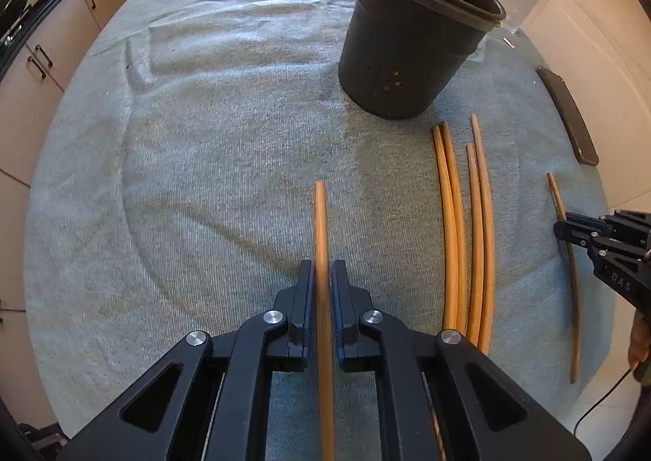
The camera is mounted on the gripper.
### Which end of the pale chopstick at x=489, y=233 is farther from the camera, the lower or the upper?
The upper end.

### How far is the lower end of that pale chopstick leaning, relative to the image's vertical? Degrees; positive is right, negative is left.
2

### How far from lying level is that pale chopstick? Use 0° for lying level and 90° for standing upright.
2°.

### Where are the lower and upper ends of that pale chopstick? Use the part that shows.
x=481, y=354 and x=471, y=114

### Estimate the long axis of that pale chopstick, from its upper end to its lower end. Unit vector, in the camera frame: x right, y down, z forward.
(-0.12, 0.97, -0.22)

